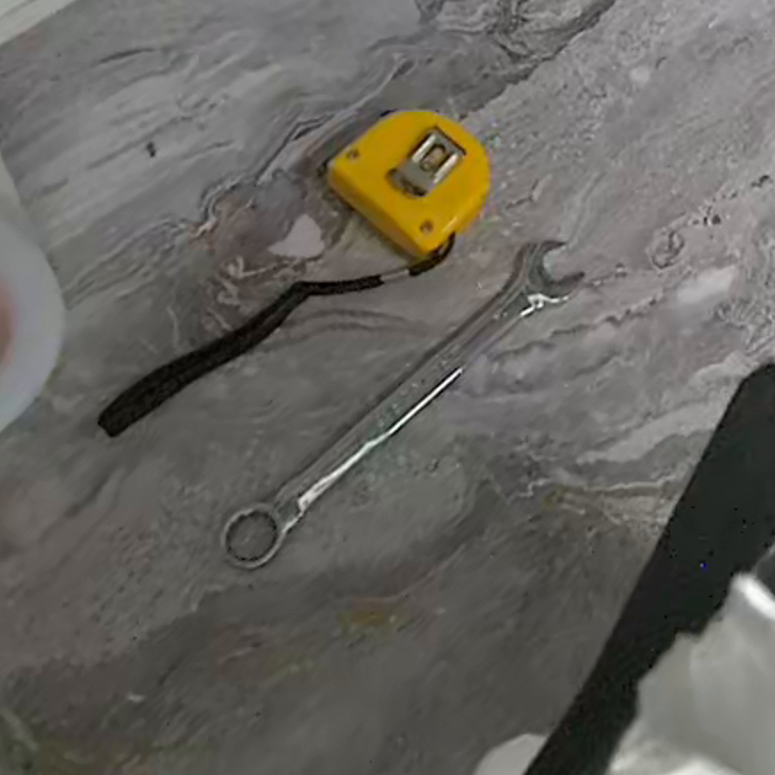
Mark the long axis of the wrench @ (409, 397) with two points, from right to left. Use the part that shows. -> (566, 253) and (229, 560)
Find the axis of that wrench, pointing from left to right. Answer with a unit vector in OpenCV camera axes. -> x=0.73, y=-0.64, z=0.26
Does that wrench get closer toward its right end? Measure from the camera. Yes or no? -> No
